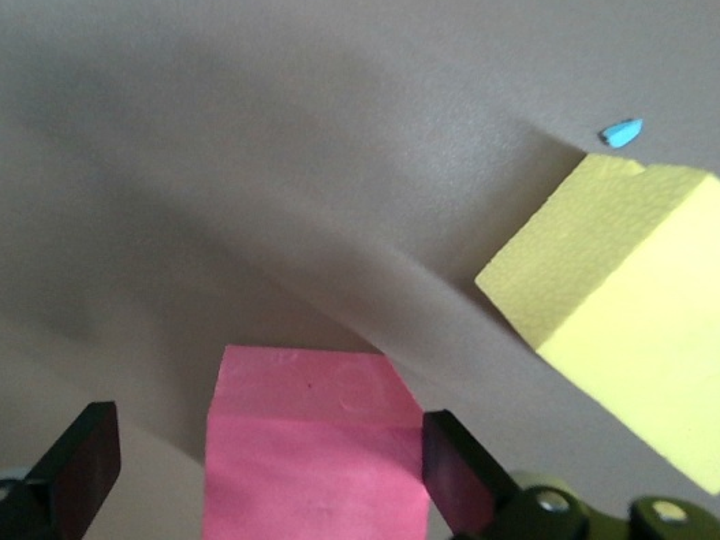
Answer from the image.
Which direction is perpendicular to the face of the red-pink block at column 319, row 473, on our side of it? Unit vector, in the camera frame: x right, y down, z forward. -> x=0.11, y=0.07, z=-0.99
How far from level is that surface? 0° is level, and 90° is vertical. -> 12°
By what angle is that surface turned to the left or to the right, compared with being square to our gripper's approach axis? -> 0°
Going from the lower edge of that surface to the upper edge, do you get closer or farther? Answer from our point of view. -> closer
